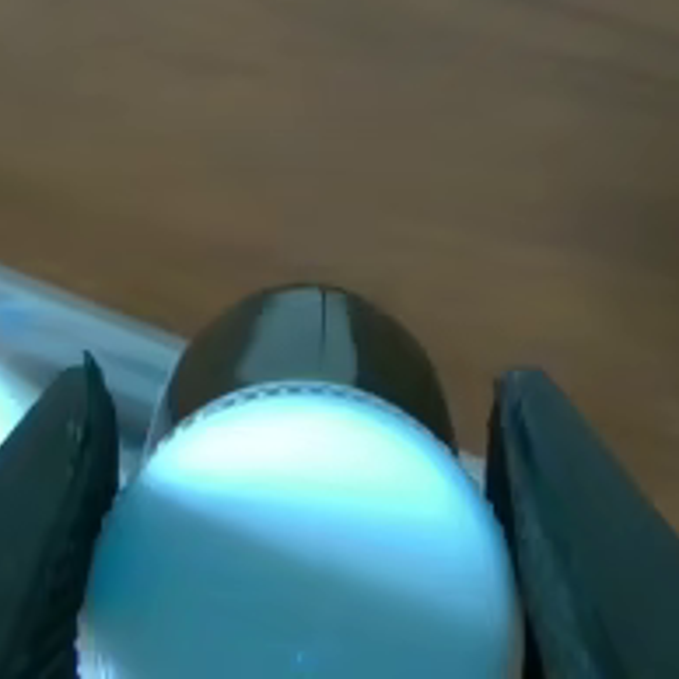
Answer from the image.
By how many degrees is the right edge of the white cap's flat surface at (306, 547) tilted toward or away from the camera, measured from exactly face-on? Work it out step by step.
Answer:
Normal (right, down, forward): [0.04, 0.19, -0.98]
Result: 1 degree away
